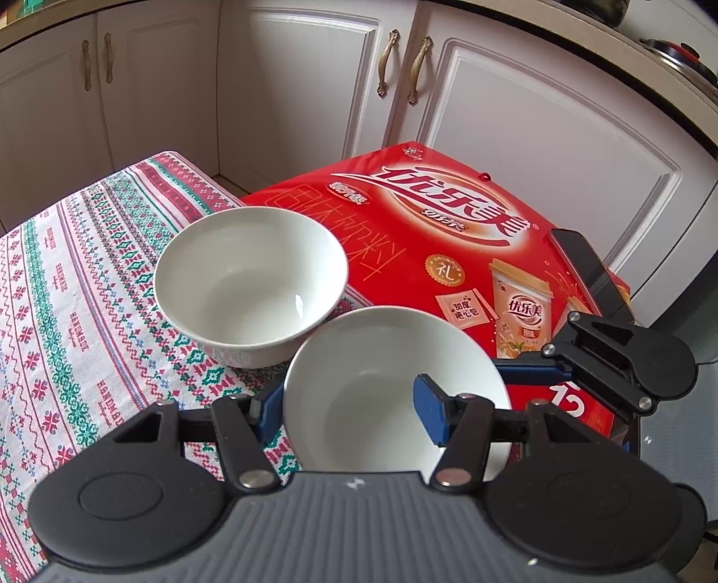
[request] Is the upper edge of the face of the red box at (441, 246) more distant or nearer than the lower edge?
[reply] more distant
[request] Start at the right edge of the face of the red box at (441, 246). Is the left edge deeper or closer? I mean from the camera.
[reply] closer
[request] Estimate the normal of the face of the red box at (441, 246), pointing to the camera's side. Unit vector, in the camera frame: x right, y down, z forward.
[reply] [0.20, -0.63, -0.75]
